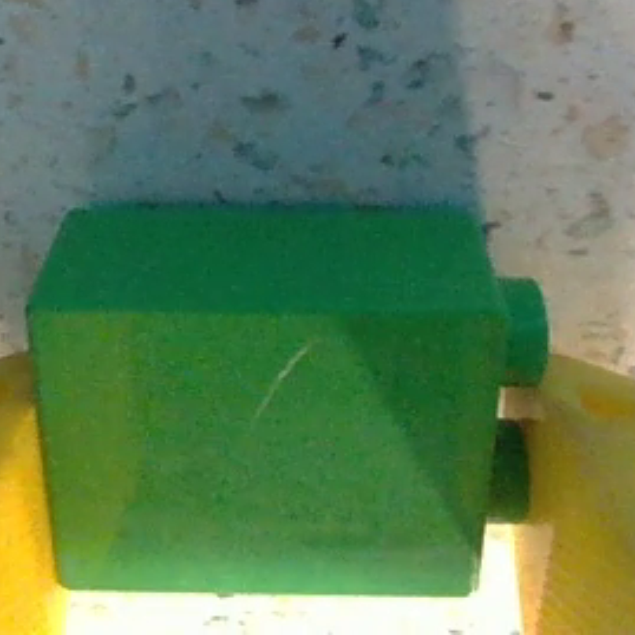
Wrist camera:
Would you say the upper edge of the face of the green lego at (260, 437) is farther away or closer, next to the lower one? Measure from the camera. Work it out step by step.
Normal (right, down, forward): x=0.03, y=0.56, z=-0.83
Result: Closer
